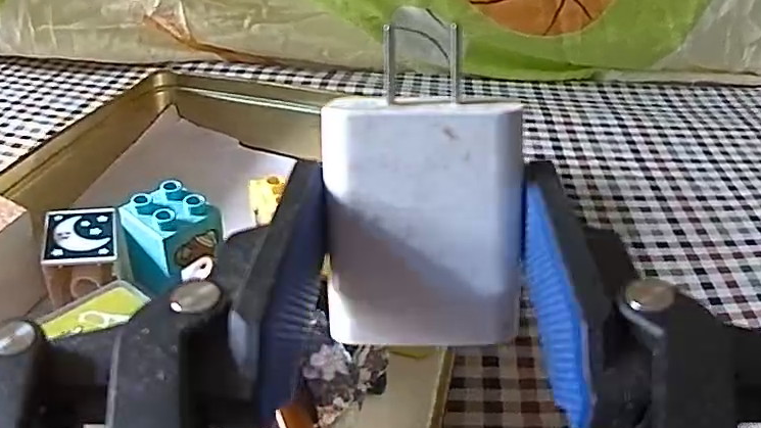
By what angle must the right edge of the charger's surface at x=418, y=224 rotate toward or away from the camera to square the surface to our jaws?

turn it away from the camera by 3 deg

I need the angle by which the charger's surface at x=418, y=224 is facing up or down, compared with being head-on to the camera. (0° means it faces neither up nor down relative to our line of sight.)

down by 20 deg

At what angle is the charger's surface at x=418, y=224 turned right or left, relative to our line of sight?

left by 2 deg

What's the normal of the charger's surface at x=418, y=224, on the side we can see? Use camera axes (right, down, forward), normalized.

x=-0.10, y=0.32, z=-0.94

